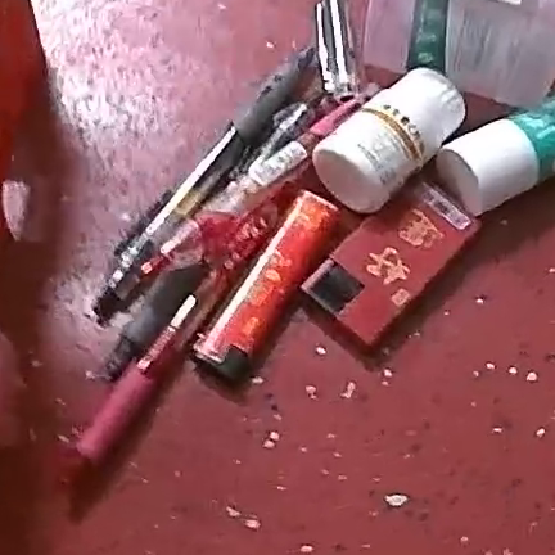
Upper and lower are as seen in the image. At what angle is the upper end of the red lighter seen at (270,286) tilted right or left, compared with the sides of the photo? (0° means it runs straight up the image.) 33° right.
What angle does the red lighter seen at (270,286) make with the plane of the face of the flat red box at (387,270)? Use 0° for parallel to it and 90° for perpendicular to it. 2°.
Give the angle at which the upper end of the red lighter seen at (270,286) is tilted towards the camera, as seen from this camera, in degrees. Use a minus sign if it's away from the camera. -21
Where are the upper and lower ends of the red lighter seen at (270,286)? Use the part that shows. (328,199) and (213,375)
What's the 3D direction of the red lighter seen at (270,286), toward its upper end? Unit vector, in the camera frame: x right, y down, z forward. x=0.51, y=-0.78, z=0.36
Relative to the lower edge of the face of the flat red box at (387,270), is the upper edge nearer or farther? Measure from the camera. Farther.
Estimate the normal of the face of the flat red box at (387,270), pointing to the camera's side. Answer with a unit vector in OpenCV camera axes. x=0.02, y=-0.36, z=-0.93
